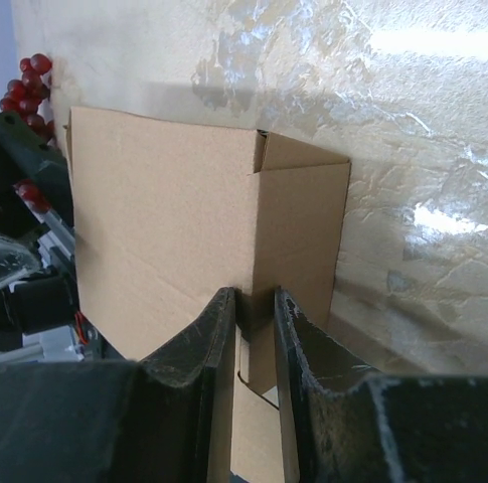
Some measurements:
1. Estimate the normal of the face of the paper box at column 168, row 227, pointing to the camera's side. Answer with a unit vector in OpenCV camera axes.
[-0.76, 0.15, -0.63]
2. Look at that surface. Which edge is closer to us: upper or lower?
the upper edge
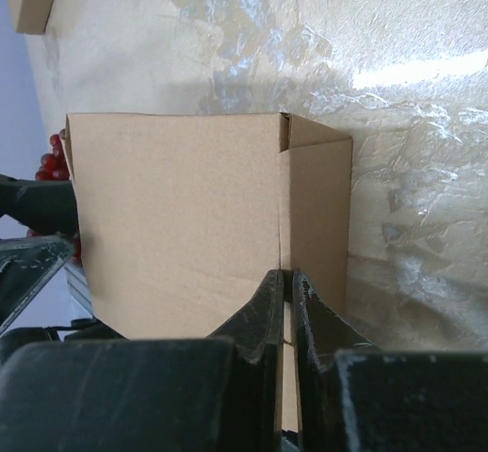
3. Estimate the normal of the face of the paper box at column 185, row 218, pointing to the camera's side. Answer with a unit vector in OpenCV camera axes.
[-0.72, 0.19, -0.67]
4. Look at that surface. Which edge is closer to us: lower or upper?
the upper edge
